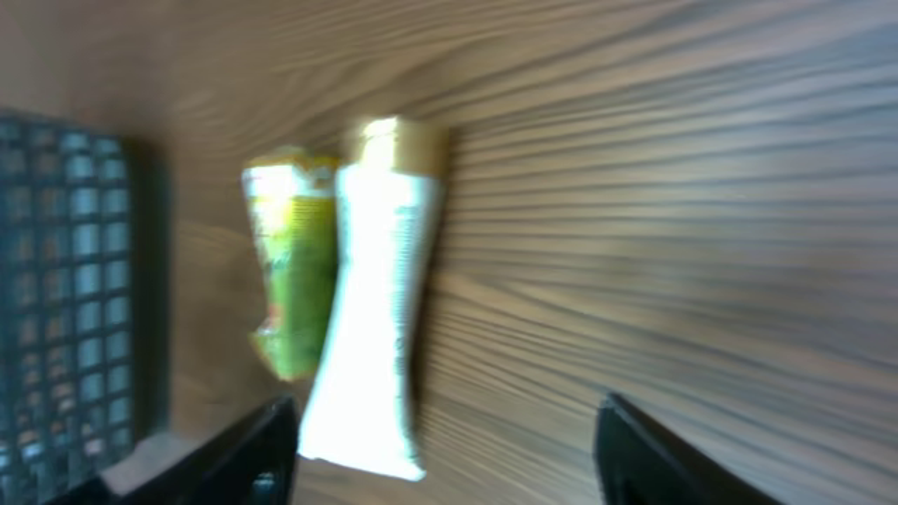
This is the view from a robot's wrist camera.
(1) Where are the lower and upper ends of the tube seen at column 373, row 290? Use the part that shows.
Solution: column 344, row 476 and column 401, row 118
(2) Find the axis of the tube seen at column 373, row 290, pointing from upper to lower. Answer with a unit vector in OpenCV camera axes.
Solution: x=-0.19, y=0.95, z=0.26
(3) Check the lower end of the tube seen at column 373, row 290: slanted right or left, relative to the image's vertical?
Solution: Left
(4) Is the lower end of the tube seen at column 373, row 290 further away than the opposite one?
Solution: Yes
